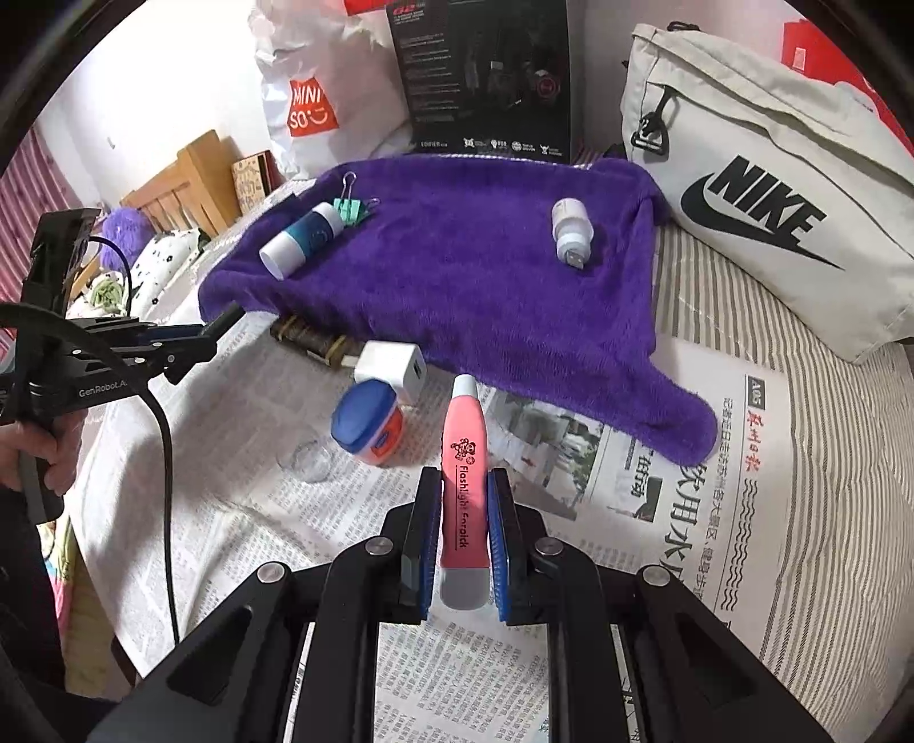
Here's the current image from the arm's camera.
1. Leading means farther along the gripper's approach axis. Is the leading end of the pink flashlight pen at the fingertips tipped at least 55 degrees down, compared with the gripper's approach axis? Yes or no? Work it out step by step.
Ends: upper (464, 375); lower (464, 610)
Axis, lower to upper (right, down, forward): [0.01, -0.79, 0.61]
Fingers: [0.02, -0.21, 0.98]
Result: no
